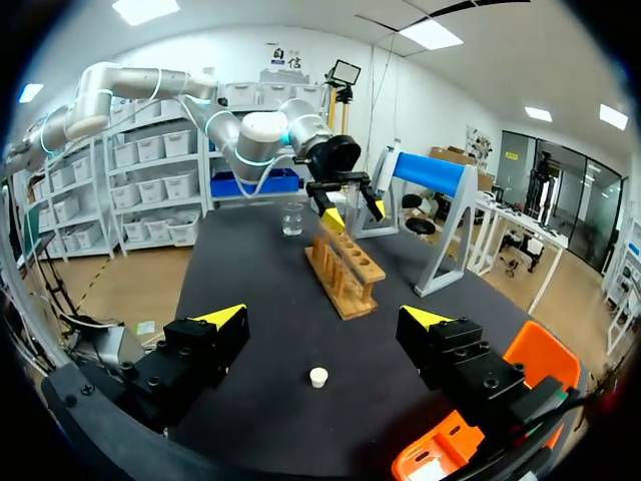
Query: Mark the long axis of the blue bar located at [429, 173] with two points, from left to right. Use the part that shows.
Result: [396, 163] and [460, 184]
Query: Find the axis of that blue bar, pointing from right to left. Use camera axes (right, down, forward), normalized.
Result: x=-0.34, y=-0.46, z=0.82
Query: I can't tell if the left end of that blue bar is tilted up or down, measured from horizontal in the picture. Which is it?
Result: Up.
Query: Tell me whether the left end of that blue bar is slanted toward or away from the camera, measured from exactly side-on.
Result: Away.
